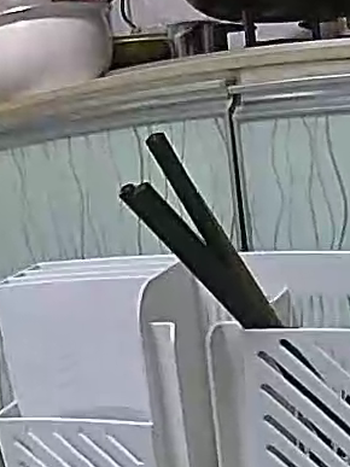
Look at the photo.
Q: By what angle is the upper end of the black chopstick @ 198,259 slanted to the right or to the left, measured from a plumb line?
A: 33 degrees left
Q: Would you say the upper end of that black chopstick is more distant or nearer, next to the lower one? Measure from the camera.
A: nearer
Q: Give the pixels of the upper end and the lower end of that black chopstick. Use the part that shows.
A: 127,183 and 268,337
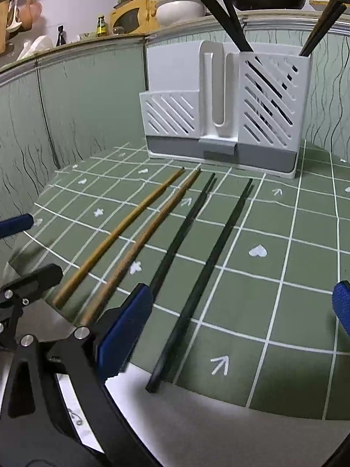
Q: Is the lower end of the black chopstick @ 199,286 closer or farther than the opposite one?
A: closer
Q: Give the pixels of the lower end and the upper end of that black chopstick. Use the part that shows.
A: 150,392 and 252,179
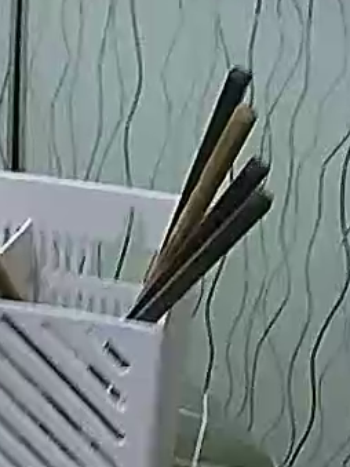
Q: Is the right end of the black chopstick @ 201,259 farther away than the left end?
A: no
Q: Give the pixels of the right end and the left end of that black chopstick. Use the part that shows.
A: 268,195 and 134,323
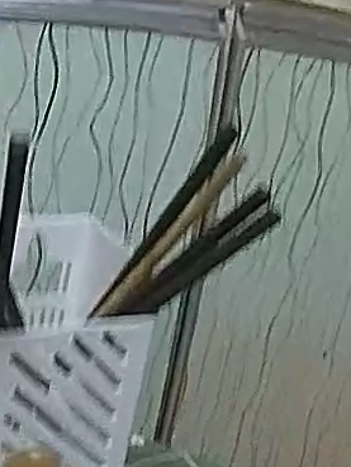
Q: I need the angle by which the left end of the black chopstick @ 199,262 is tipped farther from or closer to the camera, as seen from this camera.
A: 20 degrees farther
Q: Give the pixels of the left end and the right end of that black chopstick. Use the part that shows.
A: 121,317 and 276,208
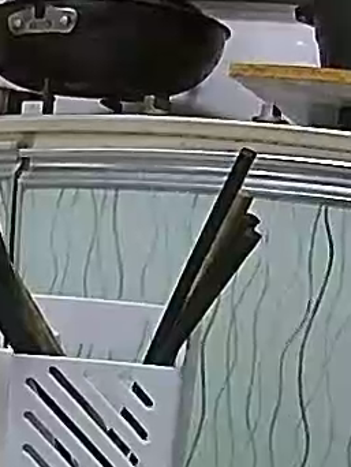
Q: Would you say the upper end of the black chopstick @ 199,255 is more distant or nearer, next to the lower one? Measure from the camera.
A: nearer
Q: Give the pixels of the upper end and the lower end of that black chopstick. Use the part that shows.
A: 250,148 and 149,363
